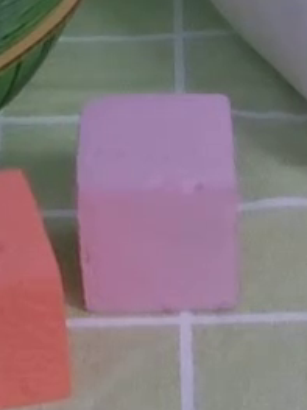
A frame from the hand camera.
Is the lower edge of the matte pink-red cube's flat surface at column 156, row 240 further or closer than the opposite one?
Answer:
Further.
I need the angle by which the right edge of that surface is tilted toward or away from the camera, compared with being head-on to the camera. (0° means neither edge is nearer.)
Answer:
Away by 2°.
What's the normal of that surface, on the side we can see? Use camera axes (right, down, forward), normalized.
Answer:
(0.02, 0.61, -0.79)
